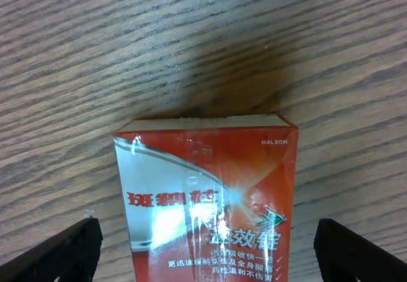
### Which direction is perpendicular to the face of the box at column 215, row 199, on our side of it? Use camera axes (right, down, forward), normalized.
[-0.06, 0.26, -0.96]

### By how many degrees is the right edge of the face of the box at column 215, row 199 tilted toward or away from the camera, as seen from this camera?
1° toward

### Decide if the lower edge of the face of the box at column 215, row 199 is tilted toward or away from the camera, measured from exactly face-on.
Away

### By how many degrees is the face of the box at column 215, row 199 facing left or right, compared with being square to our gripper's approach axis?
3° left

